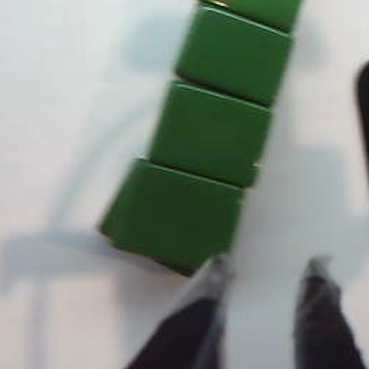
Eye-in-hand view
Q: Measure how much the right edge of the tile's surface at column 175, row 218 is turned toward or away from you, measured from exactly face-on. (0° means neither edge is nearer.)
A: 0°.
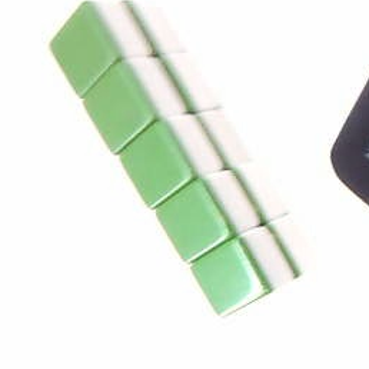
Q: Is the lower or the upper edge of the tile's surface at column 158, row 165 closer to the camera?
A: The upper edge.
